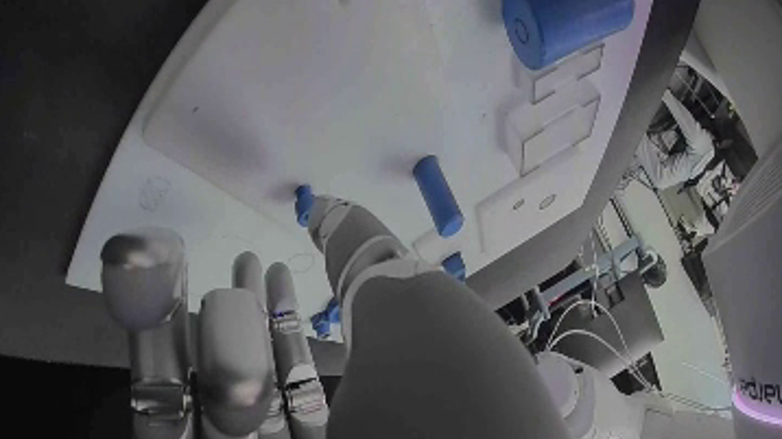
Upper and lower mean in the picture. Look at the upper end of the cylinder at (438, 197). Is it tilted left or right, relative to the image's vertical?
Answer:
left
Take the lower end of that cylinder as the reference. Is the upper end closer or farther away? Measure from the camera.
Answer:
farther away
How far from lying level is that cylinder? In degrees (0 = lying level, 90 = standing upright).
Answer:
88°
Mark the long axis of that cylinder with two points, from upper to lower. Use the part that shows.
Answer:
(421, 161) and (454, 234)
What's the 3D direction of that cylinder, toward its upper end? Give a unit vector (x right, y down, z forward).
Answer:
x=-0.36, y=-0.79, z=0.50
